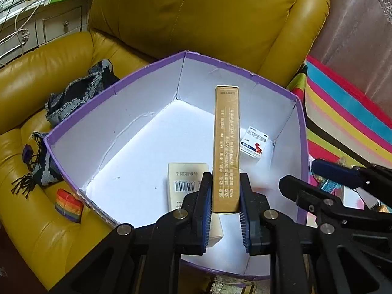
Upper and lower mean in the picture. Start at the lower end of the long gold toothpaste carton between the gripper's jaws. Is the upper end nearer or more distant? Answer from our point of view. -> More distant
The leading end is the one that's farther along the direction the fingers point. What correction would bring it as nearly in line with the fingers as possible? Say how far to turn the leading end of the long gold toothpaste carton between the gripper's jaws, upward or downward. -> Turn it 57 deg down
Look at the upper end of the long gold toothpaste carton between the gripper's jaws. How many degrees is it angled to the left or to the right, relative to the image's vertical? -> 0 deg
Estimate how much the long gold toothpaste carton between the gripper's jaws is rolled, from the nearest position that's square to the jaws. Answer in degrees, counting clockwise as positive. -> 0
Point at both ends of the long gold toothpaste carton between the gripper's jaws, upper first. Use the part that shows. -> column 226, row 85 and column 226, row 213
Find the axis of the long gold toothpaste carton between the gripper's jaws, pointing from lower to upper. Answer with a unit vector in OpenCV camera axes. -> x=0.04, y=-0.98, z=0.20
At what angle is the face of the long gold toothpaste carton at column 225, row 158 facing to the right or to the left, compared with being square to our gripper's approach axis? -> 1 deg right
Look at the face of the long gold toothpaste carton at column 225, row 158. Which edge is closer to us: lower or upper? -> Lower
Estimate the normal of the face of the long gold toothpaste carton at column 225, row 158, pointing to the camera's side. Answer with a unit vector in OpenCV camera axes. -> x=-0.12, y=-0.20, z=-0.97
